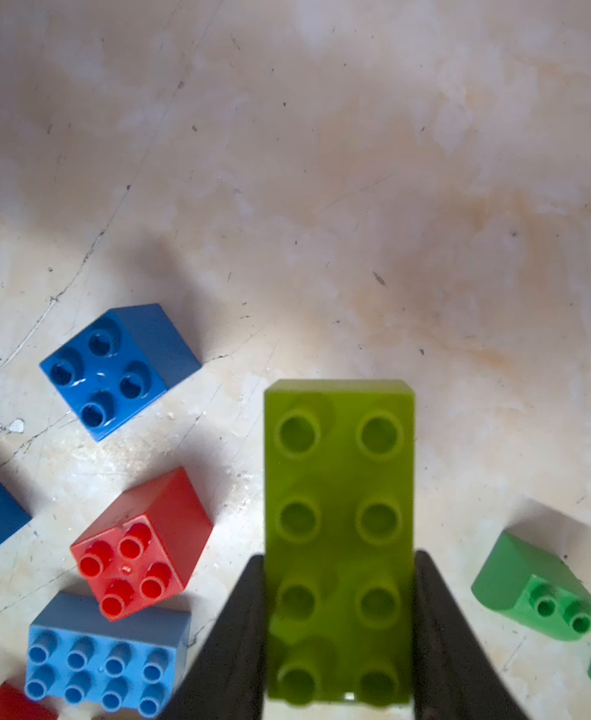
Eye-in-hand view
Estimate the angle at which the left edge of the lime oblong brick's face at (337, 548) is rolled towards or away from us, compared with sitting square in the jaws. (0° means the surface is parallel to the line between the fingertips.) Away from us by 2°
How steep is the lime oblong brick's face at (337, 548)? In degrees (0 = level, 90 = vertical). 6°
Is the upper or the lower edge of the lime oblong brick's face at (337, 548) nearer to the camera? The upper edge
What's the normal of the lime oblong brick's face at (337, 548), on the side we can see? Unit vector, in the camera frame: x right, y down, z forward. [-0.11, 0.07, -0.99]
